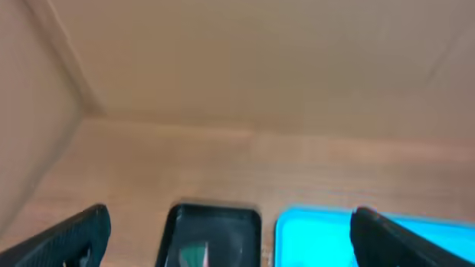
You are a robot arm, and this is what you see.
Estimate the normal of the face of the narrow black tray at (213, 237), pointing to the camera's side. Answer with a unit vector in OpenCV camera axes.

(-0.01, -0.64, -0.77)

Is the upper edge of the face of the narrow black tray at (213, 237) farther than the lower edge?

yes

